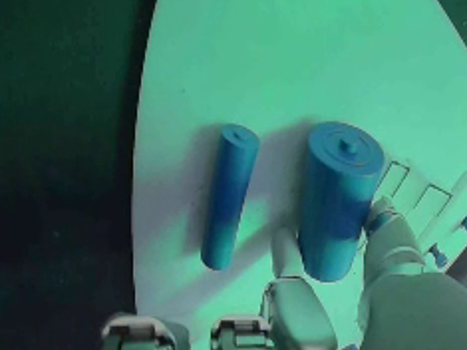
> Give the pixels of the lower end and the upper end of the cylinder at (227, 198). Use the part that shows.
(214, 269) and (244, 128)
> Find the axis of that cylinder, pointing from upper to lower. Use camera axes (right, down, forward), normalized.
[-0.24, 0.85, 0.48]
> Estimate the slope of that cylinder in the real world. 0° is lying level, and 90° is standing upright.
0°
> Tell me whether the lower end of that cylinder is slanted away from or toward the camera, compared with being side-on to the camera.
away from the camera
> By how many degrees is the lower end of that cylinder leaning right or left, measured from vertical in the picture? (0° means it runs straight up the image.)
12° left
